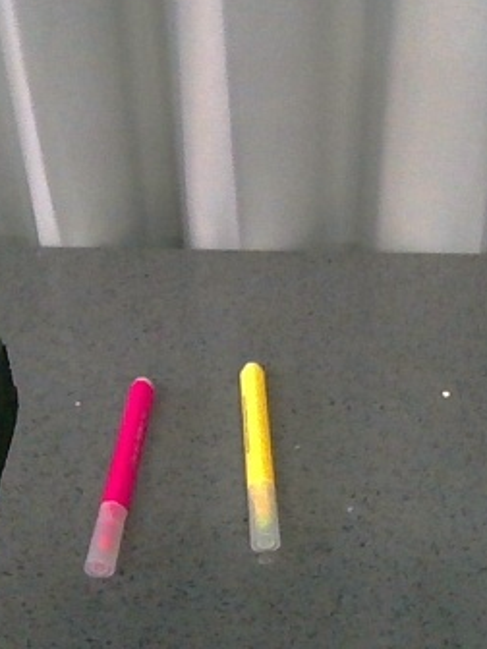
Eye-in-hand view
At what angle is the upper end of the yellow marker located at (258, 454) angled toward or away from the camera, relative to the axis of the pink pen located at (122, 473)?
0°

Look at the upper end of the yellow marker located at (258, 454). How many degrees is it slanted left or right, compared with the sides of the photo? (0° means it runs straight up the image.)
4° left

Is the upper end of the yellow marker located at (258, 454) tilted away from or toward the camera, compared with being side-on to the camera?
away

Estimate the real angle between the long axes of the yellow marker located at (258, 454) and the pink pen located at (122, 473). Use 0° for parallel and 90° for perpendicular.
6°

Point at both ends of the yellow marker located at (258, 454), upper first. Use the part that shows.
(252, 363) and (264, 551)

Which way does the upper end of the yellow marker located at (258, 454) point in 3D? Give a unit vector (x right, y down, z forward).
(-0.03, -0.66, 0.75)

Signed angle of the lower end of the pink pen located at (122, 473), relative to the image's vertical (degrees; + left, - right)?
14

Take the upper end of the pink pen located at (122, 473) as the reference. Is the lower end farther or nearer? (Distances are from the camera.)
nearer

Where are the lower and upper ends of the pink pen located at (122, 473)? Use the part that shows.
(97, 577) and (146, 378)

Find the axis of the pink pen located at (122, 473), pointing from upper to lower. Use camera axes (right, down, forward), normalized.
(-0.07, 0.65, -0.75)

